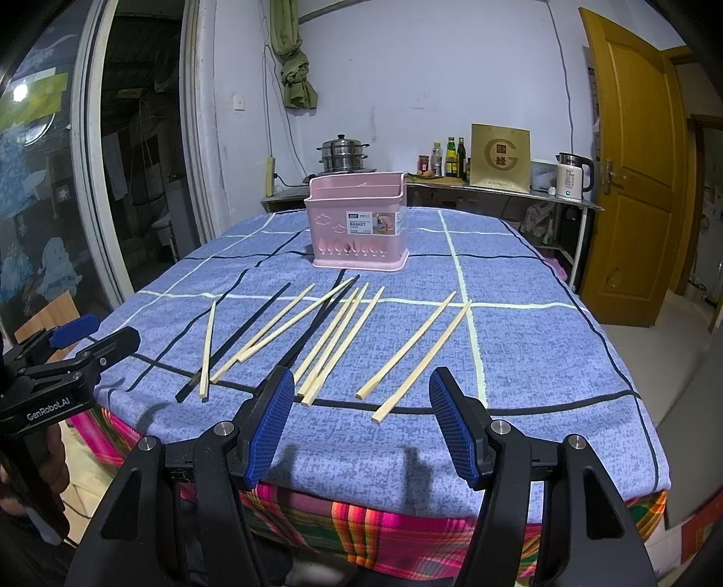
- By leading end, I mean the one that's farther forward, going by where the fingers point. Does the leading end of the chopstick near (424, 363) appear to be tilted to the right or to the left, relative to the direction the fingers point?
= right
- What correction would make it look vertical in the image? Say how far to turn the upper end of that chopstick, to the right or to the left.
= turn it 39° left
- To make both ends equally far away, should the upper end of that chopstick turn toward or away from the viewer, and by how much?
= turn it 46° toward the viewer
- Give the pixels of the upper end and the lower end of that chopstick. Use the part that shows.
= (470, 301) and (374, 421)
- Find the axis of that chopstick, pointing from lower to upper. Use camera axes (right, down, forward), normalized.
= [0.61, -0.42, 0.67]
